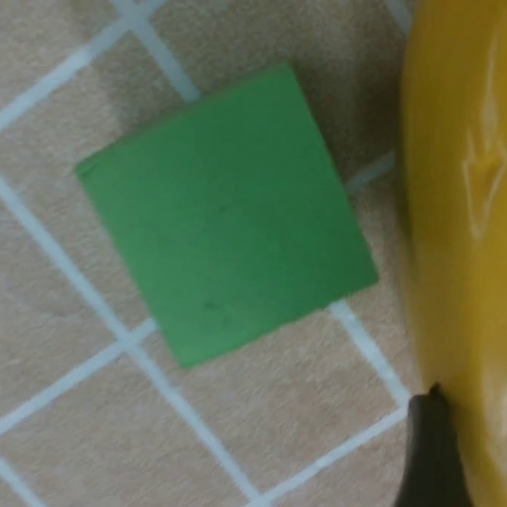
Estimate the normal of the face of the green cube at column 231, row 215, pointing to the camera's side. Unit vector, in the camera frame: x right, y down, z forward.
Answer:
[0.00, 0.19, -0.98]
